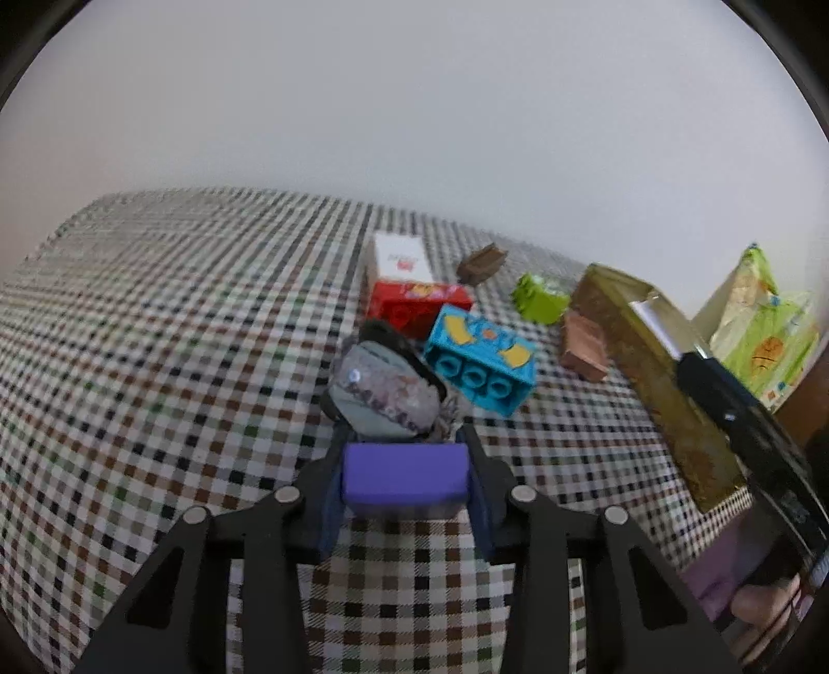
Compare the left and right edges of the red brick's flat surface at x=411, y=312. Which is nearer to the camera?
left
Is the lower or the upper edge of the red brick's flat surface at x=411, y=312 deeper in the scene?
lower
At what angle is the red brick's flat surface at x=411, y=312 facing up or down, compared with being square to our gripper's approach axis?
down by 17 deg
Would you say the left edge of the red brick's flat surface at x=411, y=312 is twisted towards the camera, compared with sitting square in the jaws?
yes
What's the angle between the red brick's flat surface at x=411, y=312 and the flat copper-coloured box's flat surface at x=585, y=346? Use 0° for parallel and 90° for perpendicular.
75 deg
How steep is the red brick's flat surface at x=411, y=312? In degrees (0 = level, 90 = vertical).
75 deg
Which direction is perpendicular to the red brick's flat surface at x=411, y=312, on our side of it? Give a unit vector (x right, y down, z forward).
(0.32, 0.49, -0.81)
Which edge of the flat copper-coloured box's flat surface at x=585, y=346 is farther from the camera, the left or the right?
right
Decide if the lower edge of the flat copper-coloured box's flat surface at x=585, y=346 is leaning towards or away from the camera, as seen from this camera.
towards
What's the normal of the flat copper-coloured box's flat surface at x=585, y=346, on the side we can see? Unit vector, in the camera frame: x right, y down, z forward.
(0.26, -0.71, -0.65)
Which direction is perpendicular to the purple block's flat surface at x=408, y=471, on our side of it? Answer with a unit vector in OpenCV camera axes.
(0.07, -0.62, -0.78)
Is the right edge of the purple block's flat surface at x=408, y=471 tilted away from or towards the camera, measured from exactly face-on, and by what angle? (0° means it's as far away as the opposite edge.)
away by 3 deg
